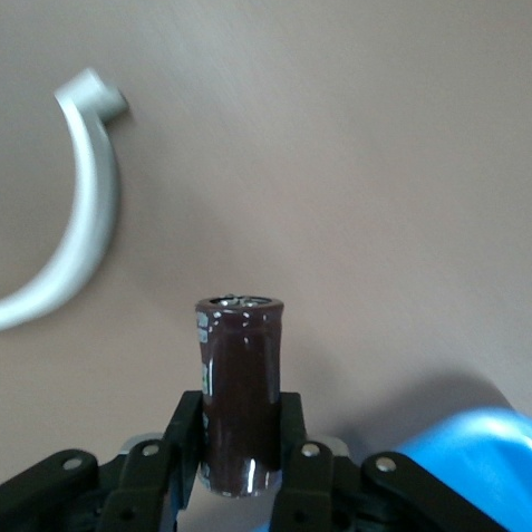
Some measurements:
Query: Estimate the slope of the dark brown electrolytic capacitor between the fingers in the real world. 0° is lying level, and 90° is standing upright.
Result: 2°
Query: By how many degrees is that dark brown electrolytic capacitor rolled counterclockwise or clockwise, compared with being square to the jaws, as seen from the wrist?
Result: 0°
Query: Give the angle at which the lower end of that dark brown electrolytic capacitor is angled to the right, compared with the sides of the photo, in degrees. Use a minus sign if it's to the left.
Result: 2
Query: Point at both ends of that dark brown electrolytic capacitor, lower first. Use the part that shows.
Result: (245, 496) and (239, 295)
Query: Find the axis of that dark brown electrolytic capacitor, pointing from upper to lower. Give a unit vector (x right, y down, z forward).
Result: (0.03, 1.00, 0.03)
